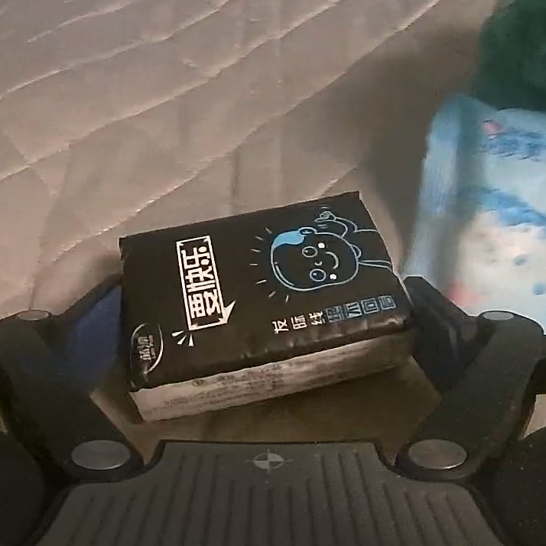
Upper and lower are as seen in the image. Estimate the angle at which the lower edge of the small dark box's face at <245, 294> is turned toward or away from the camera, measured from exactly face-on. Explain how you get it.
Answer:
Normal (right, down, forward): (-0.03, -0.55, -0.84)
Result: Toward the camera by 31 degrees
